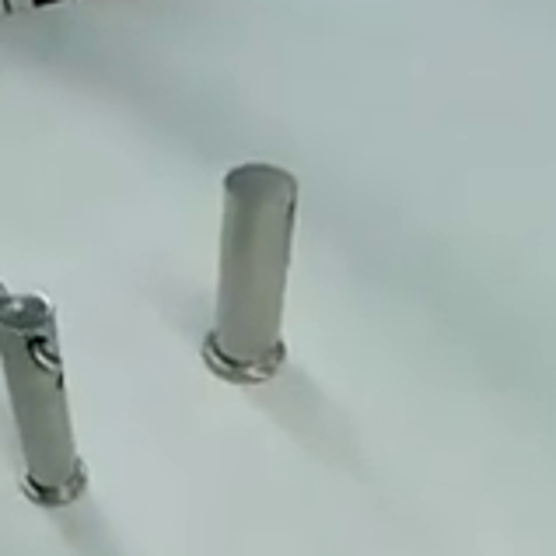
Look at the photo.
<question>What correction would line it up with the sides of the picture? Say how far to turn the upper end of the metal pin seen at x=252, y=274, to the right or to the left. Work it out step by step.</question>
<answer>Ends: upper x=261, y=165; lower x=240, y=383
Result: Turn it left by 6 deg</answer>
